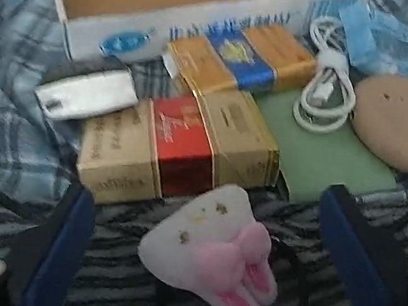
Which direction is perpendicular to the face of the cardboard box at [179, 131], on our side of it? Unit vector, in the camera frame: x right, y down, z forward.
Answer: (-0.02, -0.78, -0.63)
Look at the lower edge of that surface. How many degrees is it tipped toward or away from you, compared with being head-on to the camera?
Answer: 54 deg toward me
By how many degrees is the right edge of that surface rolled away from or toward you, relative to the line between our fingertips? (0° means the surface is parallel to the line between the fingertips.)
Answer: 1 deg toward me
